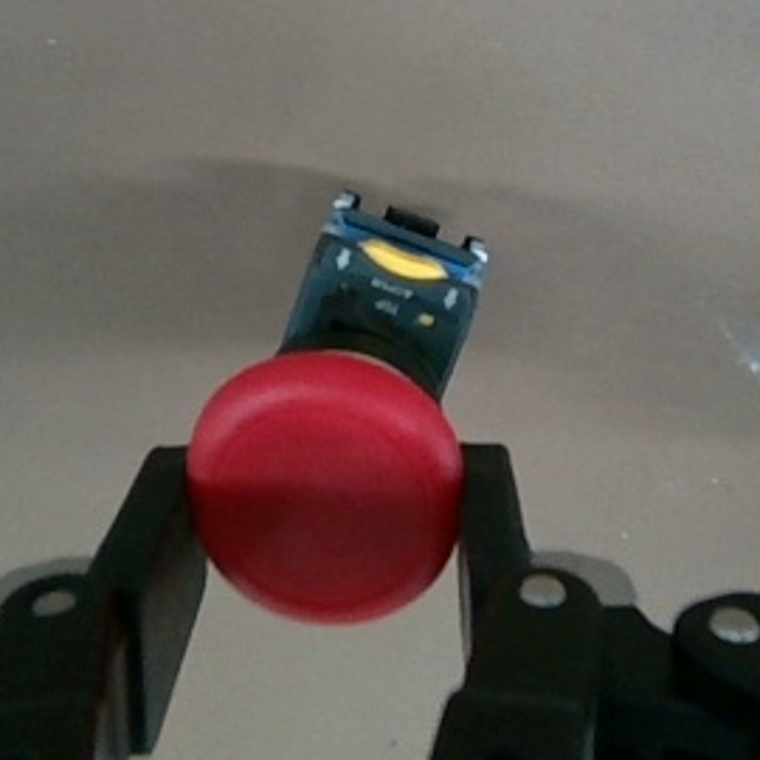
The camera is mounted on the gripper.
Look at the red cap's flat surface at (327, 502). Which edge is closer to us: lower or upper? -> the upper edge
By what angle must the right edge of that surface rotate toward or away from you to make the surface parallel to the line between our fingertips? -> 0 deg
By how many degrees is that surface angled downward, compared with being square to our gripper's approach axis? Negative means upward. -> 10
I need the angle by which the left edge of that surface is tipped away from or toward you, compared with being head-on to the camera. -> away from me by 4 deg
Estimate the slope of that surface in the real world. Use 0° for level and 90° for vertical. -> 2 deg
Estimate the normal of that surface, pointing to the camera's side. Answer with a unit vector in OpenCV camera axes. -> [-0.02, 0.50, -0.87]
